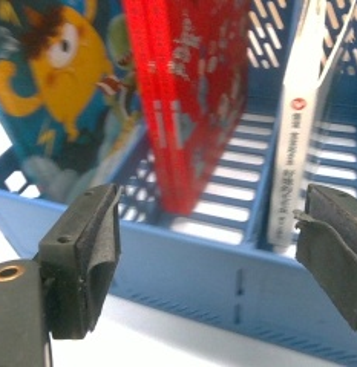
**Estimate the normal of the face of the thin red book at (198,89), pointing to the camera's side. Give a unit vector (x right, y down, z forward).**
x=0.91, y=0.20, z=-0.36

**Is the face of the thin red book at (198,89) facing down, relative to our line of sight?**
Yep

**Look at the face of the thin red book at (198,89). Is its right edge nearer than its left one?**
Nope

